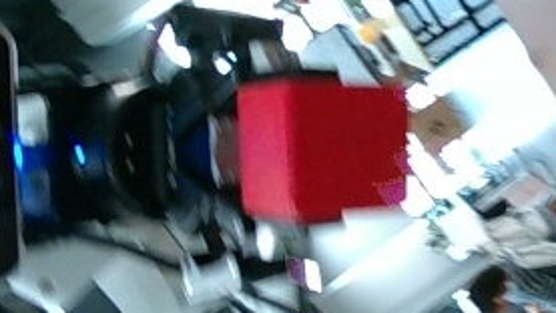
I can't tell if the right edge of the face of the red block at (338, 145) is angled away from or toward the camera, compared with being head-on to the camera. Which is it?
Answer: Away.
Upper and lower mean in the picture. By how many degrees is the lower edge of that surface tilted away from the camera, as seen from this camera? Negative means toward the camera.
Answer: -7
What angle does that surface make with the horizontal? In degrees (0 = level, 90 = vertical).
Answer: 71°.
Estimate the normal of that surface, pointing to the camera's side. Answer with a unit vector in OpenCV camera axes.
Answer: (0.20, -0.10, -0.97)
